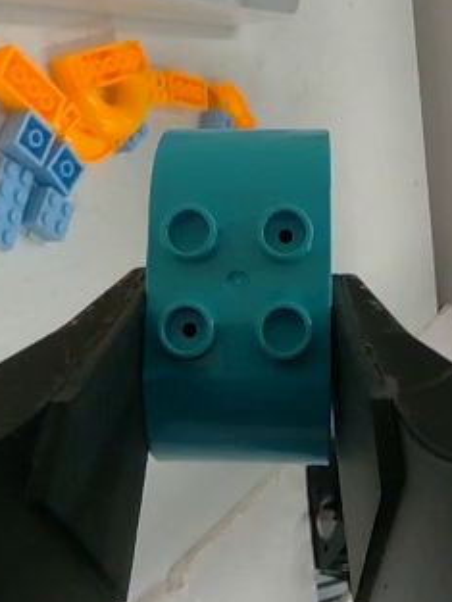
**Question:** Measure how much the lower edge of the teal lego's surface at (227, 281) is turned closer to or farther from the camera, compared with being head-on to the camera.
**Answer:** 4 degrees closer to the camera

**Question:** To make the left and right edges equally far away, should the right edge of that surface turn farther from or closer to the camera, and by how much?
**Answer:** turn it 6 degrees farther from the camera

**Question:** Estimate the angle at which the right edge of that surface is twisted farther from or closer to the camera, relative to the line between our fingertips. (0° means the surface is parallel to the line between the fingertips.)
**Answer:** 1 degree closer to the camera

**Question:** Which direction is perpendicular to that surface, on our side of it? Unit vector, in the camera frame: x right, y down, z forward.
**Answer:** (-0.11, -0.04, -0.99)

